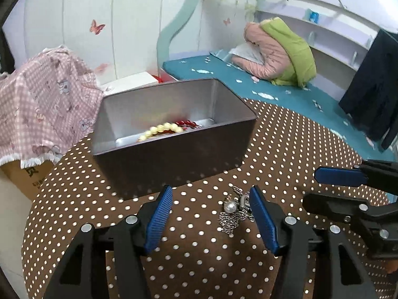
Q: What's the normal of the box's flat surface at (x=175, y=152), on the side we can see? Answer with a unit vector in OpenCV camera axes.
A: (0.36, 0.69, -0.63)
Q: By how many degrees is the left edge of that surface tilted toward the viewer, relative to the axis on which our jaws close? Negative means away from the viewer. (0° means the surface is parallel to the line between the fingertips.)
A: 24
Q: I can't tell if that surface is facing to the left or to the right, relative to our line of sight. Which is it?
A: to the right
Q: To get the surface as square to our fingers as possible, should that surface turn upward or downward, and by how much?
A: turn it upward by 32°
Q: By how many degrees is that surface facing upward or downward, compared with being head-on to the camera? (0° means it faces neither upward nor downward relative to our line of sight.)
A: downward by 46°
